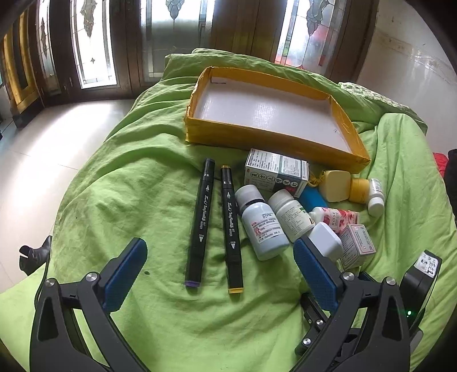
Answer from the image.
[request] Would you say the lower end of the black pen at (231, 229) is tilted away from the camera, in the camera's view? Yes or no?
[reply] No.
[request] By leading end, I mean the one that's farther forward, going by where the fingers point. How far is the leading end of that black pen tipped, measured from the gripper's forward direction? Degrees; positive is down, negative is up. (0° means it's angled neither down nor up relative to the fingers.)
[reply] -40
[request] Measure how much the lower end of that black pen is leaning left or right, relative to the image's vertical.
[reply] 4 degrees right.
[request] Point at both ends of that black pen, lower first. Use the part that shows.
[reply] (236, 293) and (226, 165)
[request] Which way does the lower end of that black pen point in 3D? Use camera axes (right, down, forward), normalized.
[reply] x=0.07, y=0.82, z=-0.57
